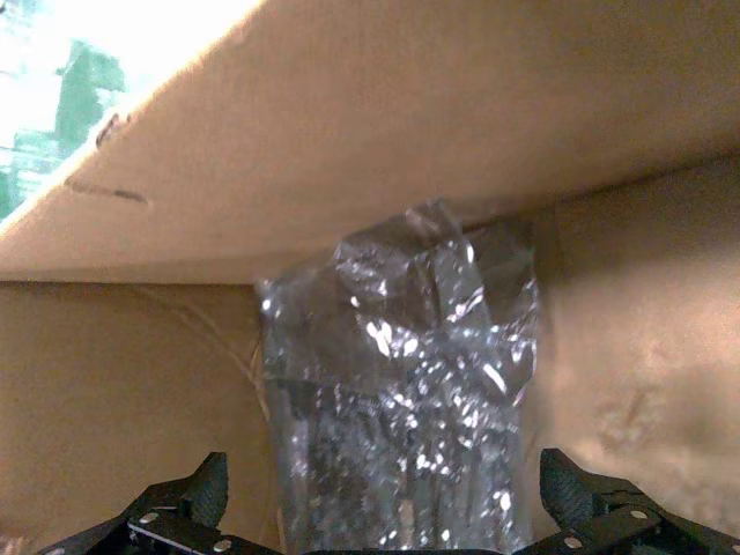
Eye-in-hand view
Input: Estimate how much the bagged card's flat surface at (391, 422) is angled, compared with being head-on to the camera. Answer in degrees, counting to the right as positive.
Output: -33
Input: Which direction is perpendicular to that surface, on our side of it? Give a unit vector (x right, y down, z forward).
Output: x=-0.57, y=-0.03, z=-0.82
